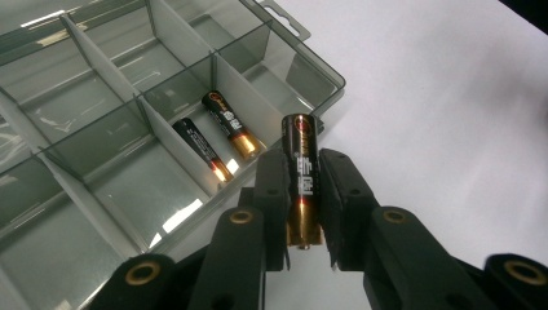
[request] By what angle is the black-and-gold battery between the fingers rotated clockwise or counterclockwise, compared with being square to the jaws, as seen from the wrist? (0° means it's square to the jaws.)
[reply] counterclockwise by 2 degrees
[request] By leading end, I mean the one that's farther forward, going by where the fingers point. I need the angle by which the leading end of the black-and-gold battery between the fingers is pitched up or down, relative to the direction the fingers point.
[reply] up by 65 degrees
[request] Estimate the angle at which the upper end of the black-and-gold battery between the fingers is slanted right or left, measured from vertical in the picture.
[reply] left by 3 degrees
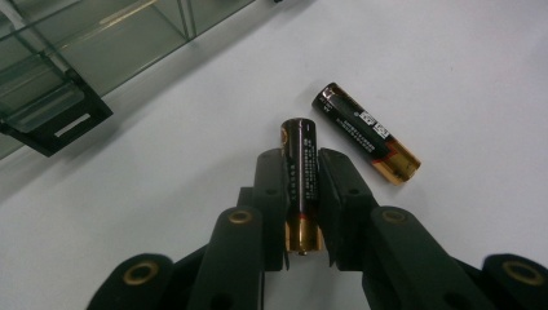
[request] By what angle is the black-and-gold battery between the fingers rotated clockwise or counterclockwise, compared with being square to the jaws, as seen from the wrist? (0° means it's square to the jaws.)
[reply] counterclockwise by 1 degree
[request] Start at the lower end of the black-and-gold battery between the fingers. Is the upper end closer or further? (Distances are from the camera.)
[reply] further
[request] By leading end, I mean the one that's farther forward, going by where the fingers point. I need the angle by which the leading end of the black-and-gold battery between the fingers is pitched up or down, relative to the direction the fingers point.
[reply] up by 58 degrees
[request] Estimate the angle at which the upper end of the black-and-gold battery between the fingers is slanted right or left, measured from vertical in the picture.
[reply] left by 2 degrees
